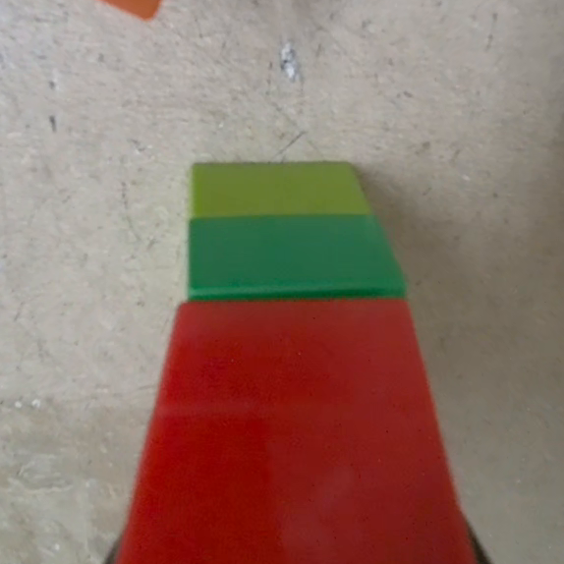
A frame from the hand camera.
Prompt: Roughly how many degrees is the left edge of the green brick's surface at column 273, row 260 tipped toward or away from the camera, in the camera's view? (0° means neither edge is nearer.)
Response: 1° toward

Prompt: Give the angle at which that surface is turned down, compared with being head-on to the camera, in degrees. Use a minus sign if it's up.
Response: -56

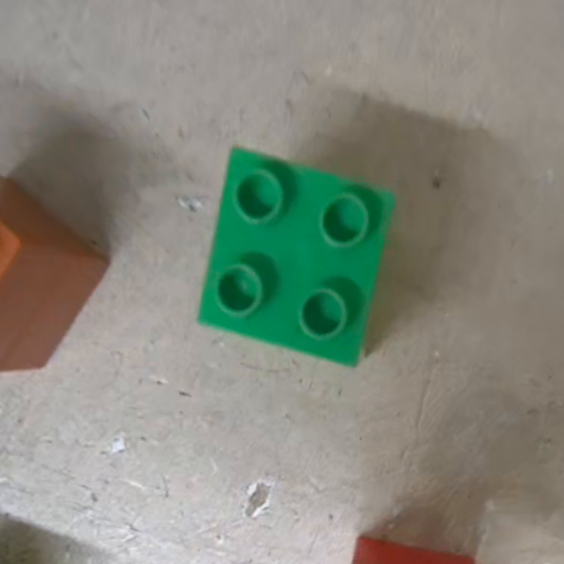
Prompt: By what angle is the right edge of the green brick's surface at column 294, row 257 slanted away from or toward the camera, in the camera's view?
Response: 8° toward

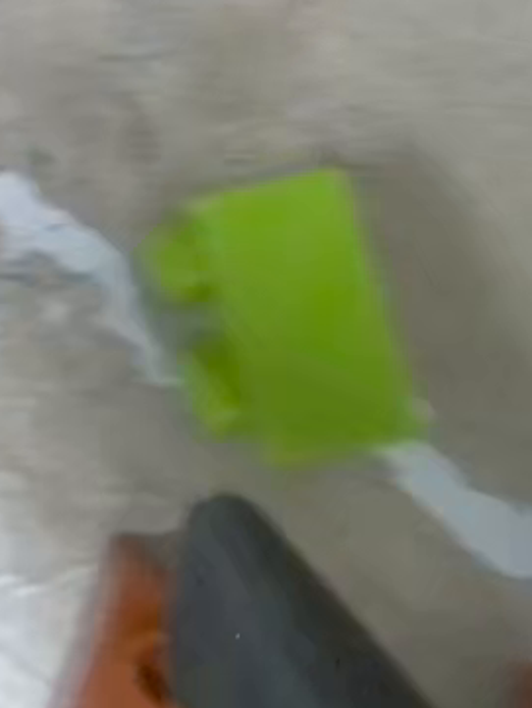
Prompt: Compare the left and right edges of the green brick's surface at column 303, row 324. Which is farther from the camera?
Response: right

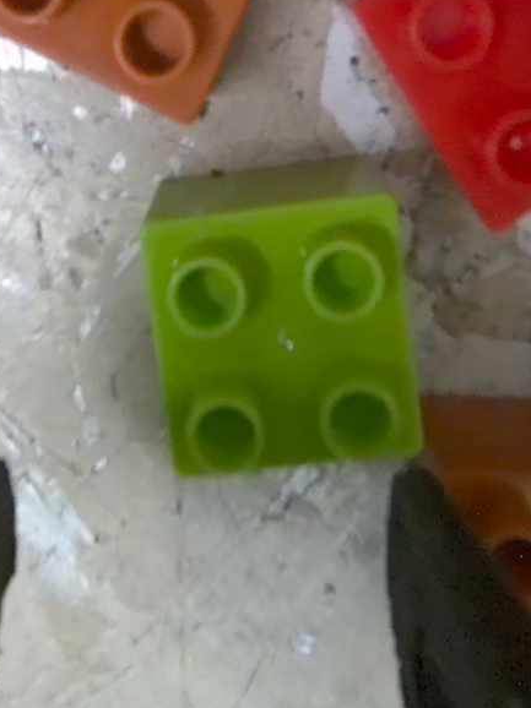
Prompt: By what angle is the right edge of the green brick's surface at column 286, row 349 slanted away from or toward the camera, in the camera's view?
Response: 1° toward

